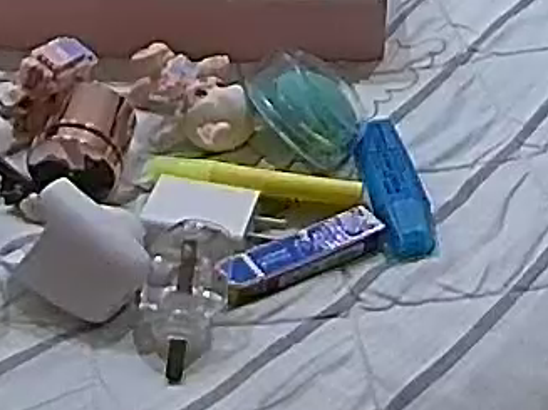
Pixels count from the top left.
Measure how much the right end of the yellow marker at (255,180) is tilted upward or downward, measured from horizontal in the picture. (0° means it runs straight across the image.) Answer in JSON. {"direction": "down", "degrees": 11}
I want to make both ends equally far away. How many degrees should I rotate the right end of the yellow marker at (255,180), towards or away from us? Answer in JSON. {"turn": "away", "degrees": 7}
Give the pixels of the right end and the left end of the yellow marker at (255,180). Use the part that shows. (362,198) and (149,158)
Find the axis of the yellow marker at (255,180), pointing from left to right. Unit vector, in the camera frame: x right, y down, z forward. (0.98, 0.20, -0.10)
